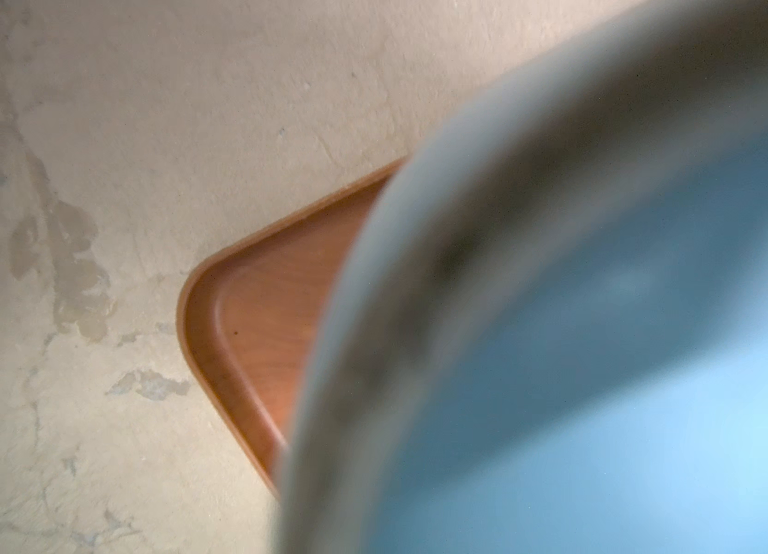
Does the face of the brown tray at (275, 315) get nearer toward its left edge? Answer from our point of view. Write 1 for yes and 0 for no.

0

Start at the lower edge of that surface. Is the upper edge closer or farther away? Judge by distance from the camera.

closer

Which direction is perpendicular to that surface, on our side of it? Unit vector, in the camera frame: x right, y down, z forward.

(-0.17, 0.31, -0.94)

